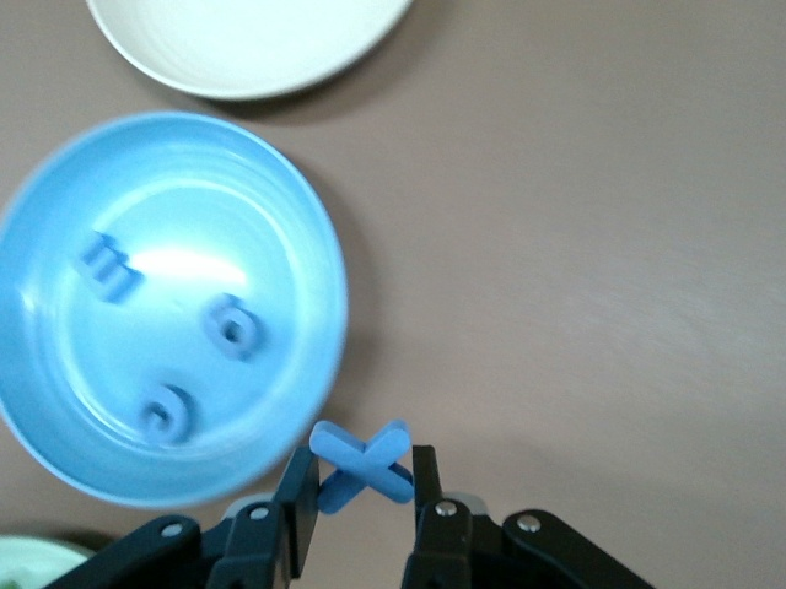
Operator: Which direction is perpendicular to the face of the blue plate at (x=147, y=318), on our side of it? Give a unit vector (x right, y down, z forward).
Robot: (-0.13, -0.07, -0.99)
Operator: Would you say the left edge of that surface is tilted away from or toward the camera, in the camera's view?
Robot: Away.
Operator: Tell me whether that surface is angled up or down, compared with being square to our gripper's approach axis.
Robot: Up.
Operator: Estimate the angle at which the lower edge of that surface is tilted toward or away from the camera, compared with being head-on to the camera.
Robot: Toward by 2 degrees.
